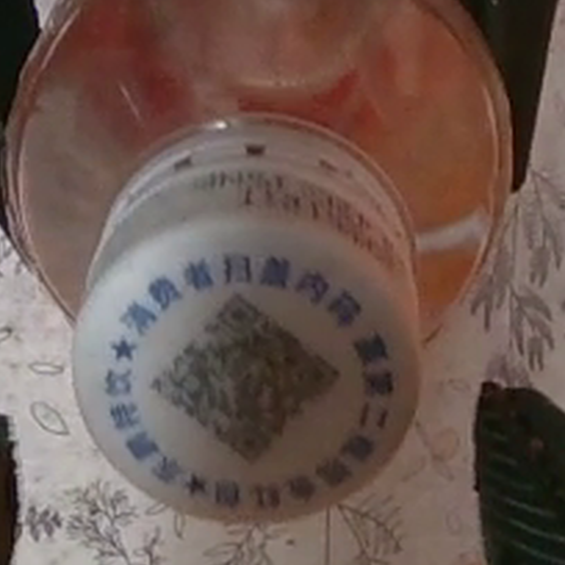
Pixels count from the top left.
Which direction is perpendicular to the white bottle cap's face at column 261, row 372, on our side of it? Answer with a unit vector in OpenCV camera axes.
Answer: x=0.02, y=0.49, z=-0.87
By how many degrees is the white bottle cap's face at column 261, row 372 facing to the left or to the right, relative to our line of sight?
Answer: 0 degrees
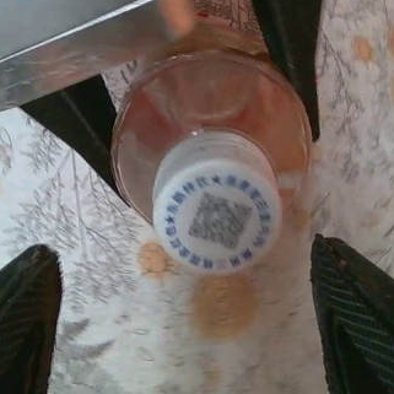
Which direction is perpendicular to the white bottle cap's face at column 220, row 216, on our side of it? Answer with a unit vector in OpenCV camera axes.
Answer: x=0.06, y=0.41, z=-0.91
